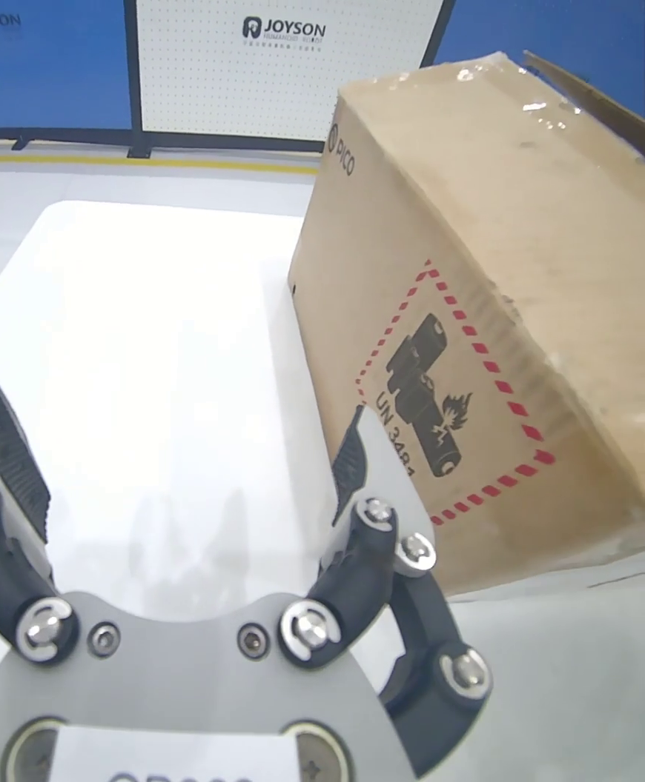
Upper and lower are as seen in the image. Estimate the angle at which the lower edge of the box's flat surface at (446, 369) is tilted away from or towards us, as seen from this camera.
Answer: 0 deg
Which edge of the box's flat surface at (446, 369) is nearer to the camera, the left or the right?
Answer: The right edge
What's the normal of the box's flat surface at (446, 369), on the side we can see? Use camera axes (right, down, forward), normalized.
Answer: [-0.94, 0.02, -0.35]
